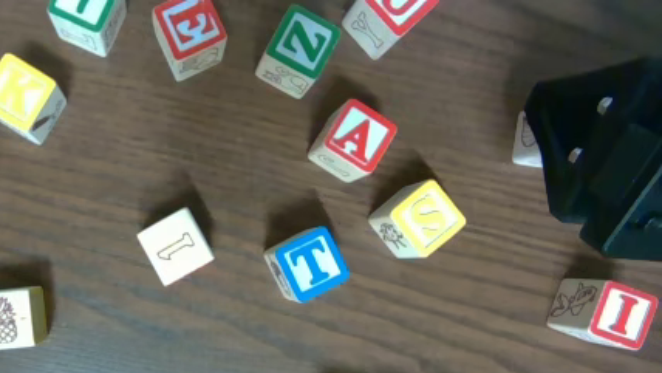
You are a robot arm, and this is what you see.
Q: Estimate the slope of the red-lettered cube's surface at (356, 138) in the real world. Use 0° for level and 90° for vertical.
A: 1 degree
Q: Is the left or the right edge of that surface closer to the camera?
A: the left edge
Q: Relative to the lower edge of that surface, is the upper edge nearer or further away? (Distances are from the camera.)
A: further away
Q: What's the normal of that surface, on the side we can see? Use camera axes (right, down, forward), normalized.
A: (0.29, -0.15, -0.95)
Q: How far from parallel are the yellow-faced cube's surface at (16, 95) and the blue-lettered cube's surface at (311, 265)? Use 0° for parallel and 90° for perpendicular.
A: 1 degree
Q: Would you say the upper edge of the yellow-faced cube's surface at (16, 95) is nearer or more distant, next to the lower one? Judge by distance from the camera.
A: more distant
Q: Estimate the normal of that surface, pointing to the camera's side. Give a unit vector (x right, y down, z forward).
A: (0.31, -0.14, -0.94)
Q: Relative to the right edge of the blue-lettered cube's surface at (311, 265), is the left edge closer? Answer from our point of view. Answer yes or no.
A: yes
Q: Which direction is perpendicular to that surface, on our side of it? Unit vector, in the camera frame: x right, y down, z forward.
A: (0.30, -0.14, -0.94)
